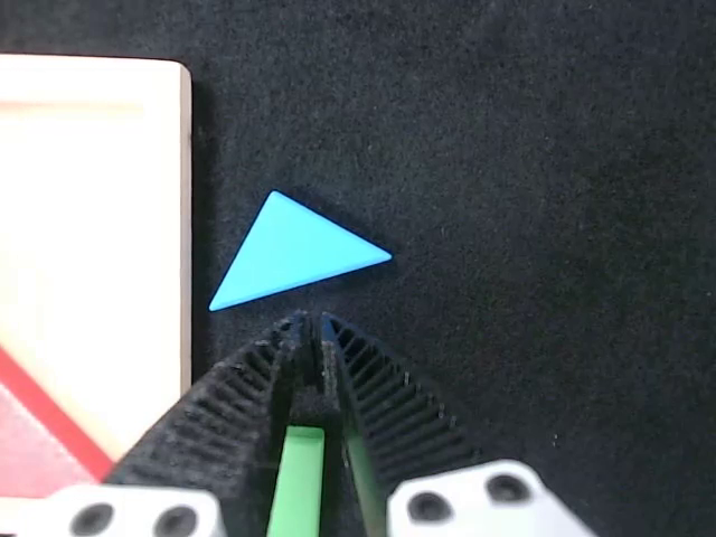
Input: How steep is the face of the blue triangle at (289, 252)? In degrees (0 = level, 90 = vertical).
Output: 0 degrees
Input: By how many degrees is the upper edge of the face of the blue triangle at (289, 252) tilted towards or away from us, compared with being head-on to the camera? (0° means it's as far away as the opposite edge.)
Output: 2 degrees towards
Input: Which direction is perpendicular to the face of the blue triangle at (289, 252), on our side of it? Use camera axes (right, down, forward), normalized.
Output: [0.00, 0.06, -1.00]
